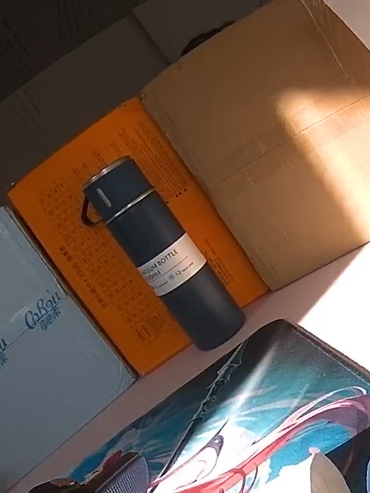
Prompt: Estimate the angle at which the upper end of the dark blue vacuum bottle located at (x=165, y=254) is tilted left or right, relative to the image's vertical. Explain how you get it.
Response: Ends: upper (x=100, y=170); lower (x=230, y=337)
Result: Left by 38 deg.

